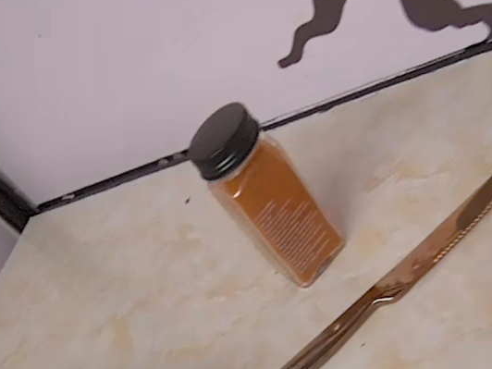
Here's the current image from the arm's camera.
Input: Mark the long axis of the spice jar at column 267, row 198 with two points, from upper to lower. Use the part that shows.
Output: column 206, row 119 and column 323, row 272
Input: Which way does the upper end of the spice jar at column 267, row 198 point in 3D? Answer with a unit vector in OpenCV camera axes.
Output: (-0.61, -0.69, -0.39)
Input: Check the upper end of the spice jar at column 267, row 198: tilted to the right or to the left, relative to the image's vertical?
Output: to the left
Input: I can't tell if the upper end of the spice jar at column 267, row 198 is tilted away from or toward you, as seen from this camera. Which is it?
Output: toward me
